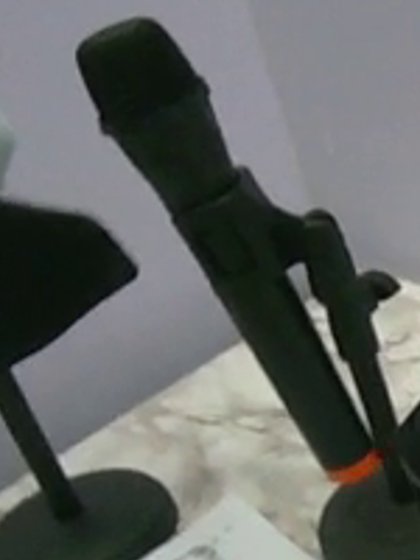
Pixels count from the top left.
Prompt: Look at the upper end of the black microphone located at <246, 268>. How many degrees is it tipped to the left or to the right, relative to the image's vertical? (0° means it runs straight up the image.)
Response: 29 degrees left

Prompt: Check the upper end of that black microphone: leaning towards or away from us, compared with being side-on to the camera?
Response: Towards

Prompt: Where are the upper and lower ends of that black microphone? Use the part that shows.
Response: <113, 25> and <360, 478>

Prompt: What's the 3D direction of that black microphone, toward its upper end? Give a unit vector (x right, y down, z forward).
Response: [-0.43, -0.83, -0.36]

